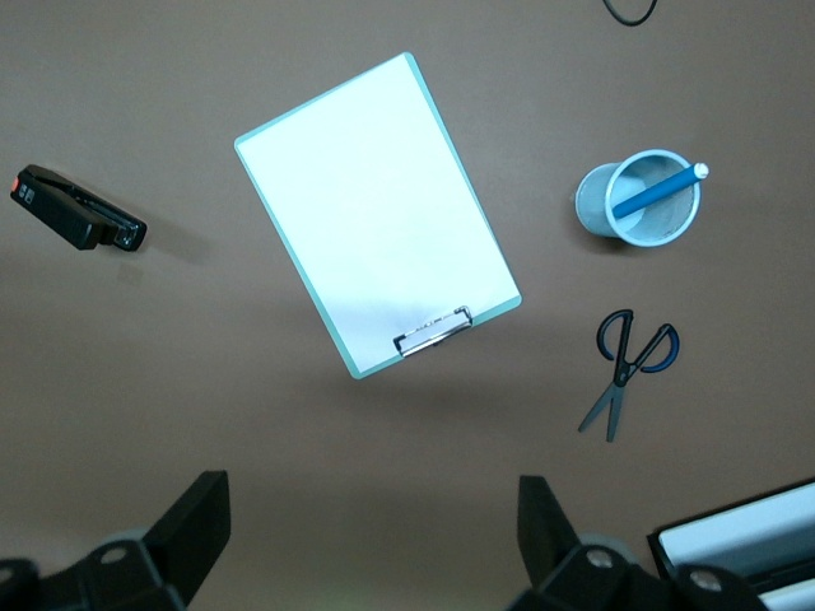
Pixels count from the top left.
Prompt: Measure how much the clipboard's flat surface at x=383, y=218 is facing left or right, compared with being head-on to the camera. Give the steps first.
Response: Normal (right, down, forward): x=-0.03, y=0.15, z=-0.99
Result: left by 4 degrees

